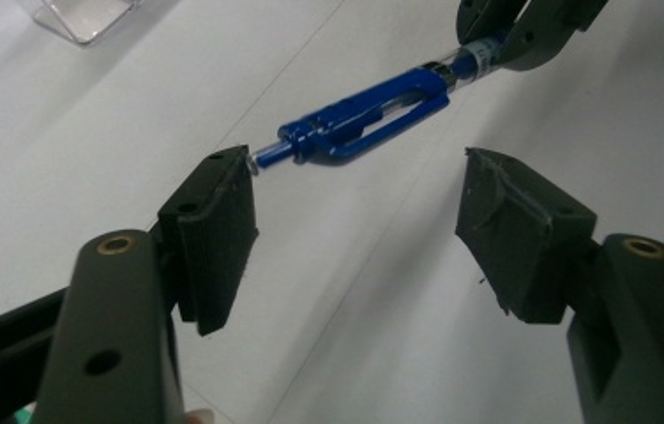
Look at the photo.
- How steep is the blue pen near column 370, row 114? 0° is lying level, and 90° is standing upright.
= 10 degrees.
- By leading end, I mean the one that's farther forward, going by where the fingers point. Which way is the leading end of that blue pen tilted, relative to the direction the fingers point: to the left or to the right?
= Right.
